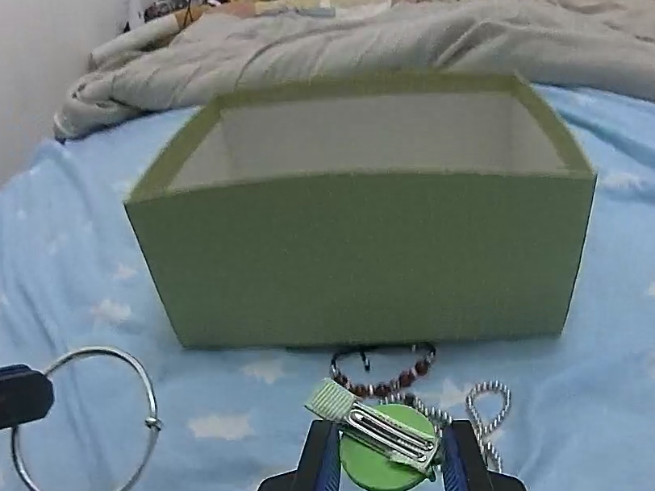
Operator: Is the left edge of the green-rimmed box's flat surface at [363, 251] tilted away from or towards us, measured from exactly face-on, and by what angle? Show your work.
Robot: Normal (right, down, forward): (-0.10, 0.54, -0.83)
Result: Away from us by 3°.
